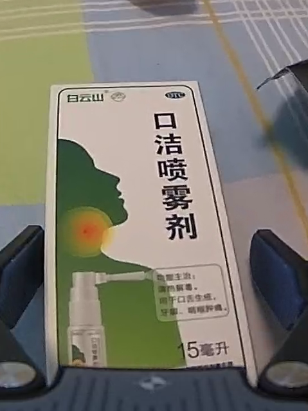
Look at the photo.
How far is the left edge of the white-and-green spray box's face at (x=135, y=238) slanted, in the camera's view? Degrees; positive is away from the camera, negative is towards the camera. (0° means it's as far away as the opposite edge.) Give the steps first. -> Normal (right, down, forward): [0.03, -0.49, -0.87]
Result: 0
